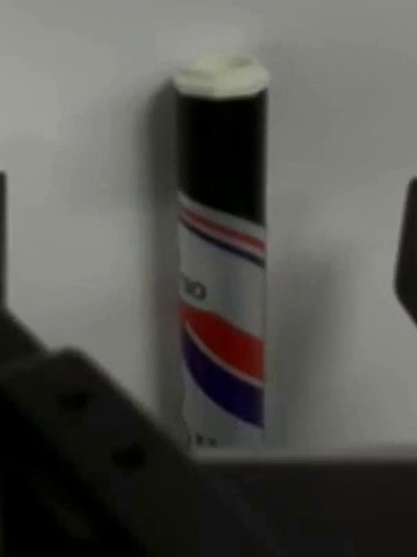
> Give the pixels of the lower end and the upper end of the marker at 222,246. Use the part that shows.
219,447 and 225,55
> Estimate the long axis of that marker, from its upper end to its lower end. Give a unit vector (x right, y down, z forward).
x=-0.02, y=0.90, z=0.44
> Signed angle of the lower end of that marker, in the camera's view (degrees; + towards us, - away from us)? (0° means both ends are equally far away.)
-25
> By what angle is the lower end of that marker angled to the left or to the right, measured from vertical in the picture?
1° left
